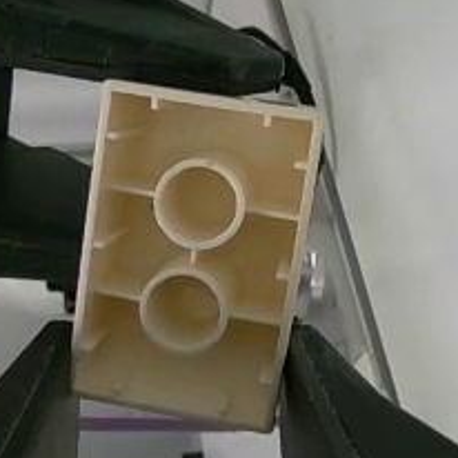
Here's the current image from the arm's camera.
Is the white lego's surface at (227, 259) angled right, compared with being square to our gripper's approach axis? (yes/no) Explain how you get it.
Normal (right, down, forward): x=-0.08, y=0.14, z=-0.99
Fingers: x=-0.03, y=-0.77, z=0.64
Result: No
